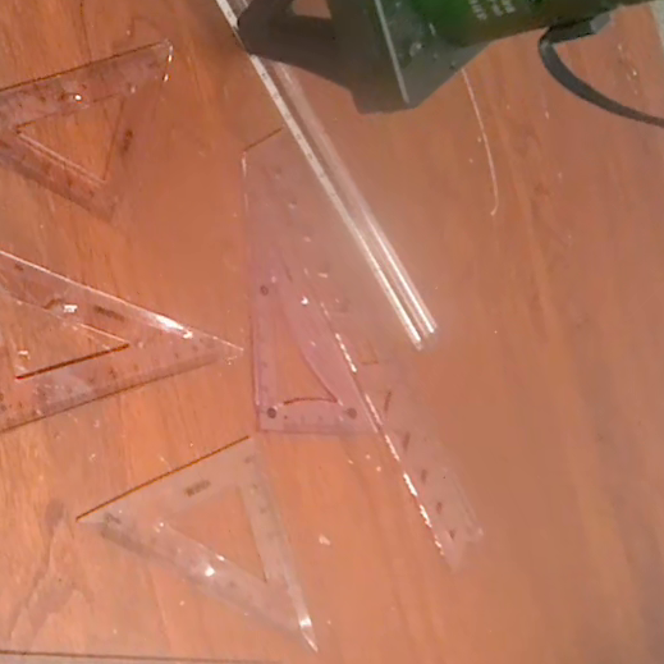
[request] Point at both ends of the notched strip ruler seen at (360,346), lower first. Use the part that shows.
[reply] (475,557) and (252,148)
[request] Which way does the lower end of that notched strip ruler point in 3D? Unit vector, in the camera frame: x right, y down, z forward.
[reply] [0.48, 0.84, 0.26]
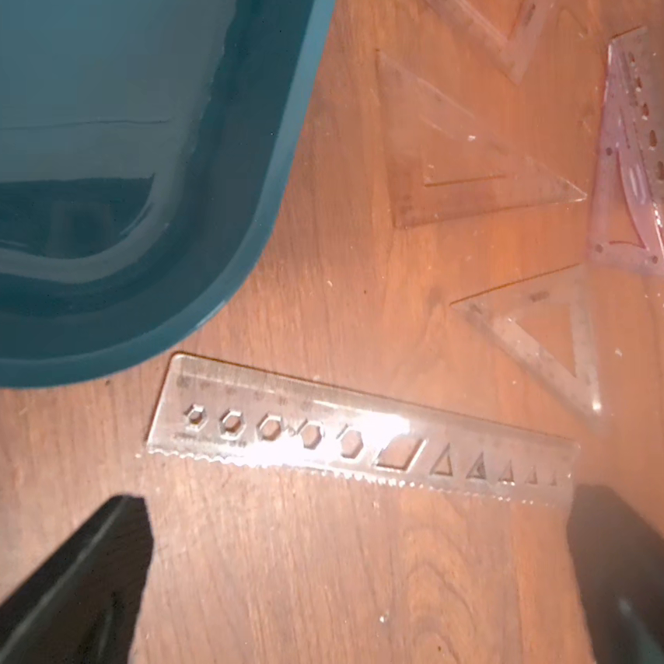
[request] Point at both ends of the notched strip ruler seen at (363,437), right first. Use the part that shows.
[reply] (578,475) and (157,401)
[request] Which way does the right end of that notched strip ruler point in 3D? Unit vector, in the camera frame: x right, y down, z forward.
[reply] [0.88, 0.22, 0.42]
